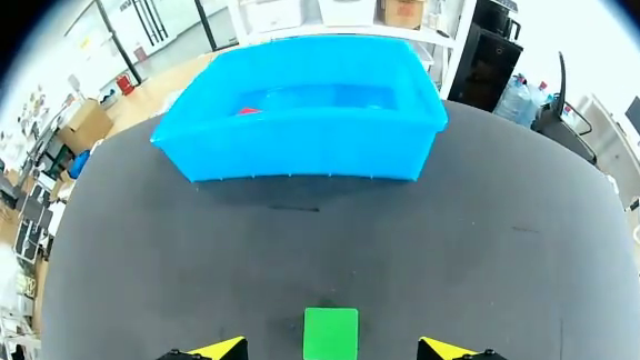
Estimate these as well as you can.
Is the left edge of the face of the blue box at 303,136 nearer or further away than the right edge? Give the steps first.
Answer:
Normal (right, down, forward): x=-0.09, y=0.82, z=-0.56
Result: further away
